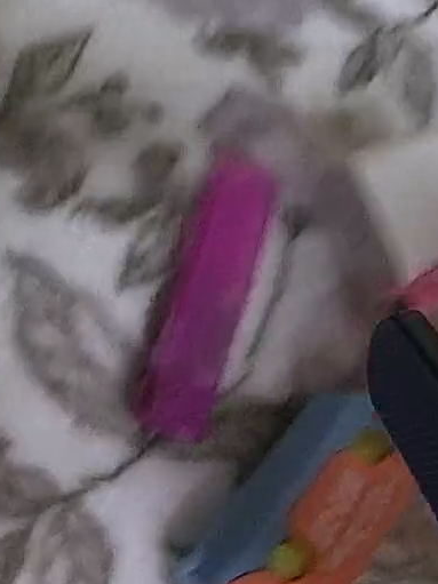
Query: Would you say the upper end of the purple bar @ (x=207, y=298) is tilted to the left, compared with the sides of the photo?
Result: No
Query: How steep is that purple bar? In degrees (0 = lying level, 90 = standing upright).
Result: 2°
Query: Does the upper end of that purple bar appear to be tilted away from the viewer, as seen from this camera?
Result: Yes
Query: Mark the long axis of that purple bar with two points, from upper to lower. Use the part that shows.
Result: (x=248, y=158) and (x=162, y=436)
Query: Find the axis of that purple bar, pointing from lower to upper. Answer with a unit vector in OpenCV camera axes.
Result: [0.26, -0.90, 0.33]
